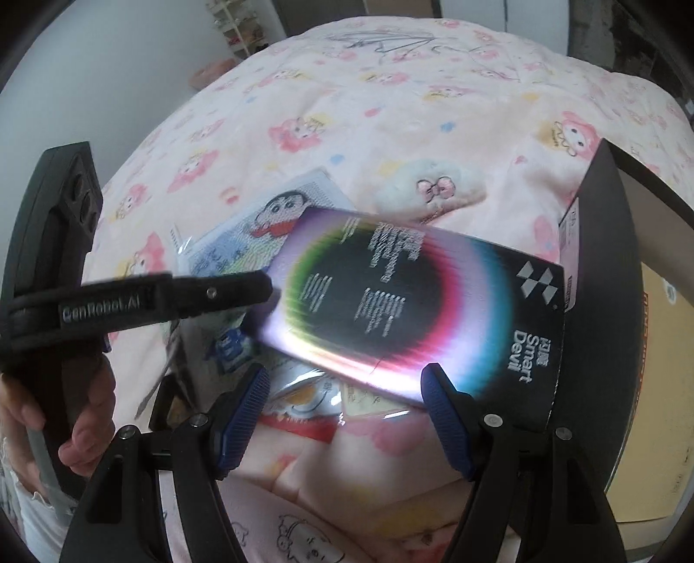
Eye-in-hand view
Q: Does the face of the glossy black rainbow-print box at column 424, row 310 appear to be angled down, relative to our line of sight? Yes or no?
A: No.
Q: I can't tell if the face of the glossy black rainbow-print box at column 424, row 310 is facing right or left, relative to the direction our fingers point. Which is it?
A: Left.
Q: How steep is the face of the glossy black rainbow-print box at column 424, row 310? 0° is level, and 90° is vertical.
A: 3 degrees.
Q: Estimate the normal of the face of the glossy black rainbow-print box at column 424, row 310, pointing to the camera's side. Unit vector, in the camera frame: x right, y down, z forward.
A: x=-0.23, y=-0.44, z=-0.87
